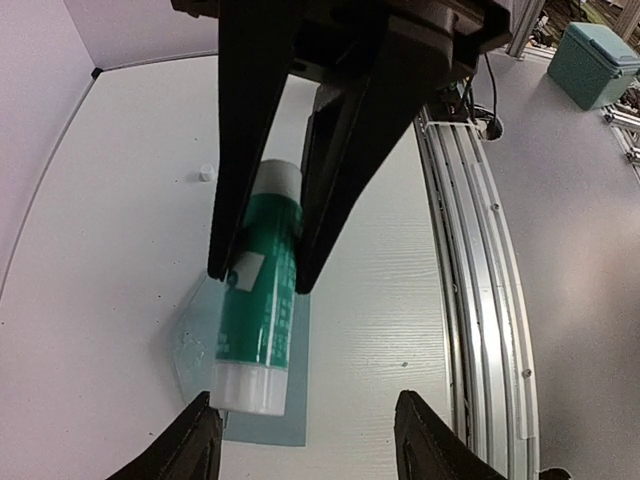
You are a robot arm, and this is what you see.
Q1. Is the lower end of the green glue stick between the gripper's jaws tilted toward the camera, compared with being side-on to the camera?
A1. Yes

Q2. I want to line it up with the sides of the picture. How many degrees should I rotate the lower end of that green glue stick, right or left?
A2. Turn it right by 8°

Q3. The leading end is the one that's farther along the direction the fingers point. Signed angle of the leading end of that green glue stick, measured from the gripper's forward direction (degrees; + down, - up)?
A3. -37

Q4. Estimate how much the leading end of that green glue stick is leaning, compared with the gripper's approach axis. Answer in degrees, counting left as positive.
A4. -5

